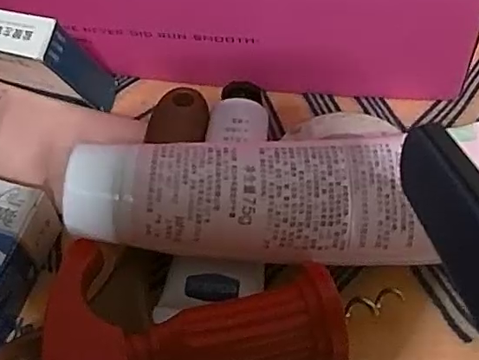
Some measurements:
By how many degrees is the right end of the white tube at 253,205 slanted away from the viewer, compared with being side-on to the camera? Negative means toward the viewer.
3
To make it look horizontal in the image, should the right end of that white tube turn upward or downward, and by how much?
Turn it 4 deg up
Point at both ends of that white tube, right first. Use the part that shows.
442,209 and 64,182
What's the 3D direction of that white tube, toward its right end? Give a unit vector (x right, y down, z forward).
[1.00, 0.09, 0.02]
